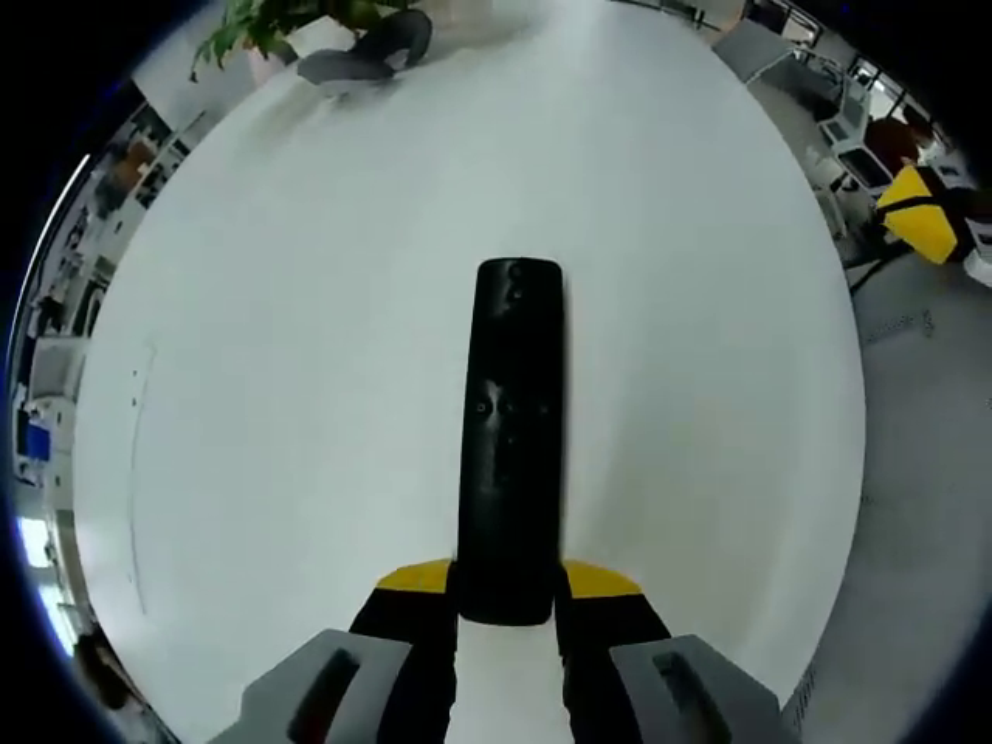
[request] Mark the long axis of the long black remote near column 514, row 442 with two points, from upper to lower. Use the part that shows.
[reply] column 524, row 258 and column 503, row 625
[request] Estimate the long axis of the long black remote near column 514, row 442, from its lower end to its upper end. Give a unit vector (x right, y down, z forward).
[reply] (0.07, -0.95, 0.29)
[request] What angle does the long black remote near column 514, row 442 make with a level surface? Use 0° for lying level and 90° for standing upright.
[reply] 2 degrees
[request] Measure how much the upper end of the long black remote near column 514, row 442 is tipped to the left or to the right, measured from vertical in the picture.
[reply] 3 degrees right
